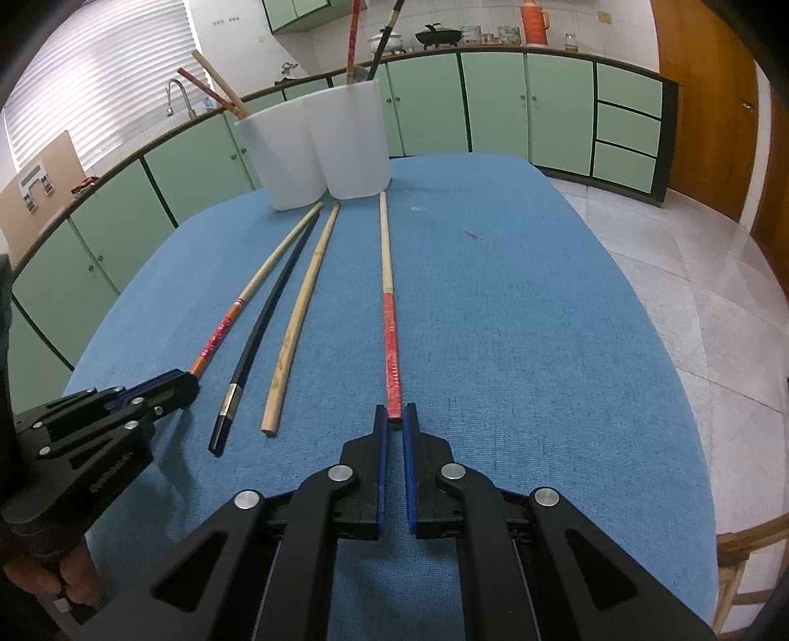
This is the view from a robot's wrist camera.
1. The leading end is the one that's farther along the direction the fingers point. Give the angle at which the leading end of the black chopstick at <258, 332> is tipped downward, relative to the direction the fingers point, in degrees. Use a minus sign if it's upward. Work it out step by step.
Ends: upper <318, 214>; lower <213, 456>
Axis, lower to upper (right, down, forward): [0.05, -0.72, 0.70]
Fingers: [0.00, -0.21, 0.98]
Result: -34
